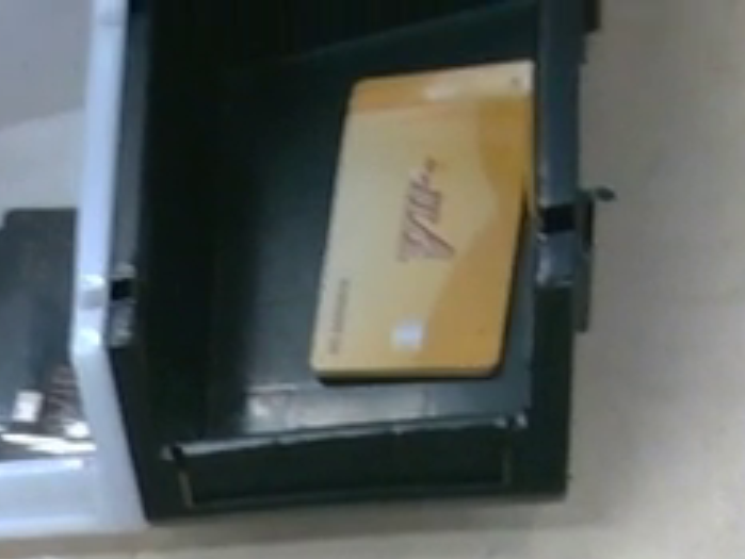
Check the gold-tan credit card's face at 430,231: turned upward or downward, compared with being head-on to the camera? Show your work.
Normal (right, down, forward): x=-0.14, y=-0.43, z=-0.89
Result: upward
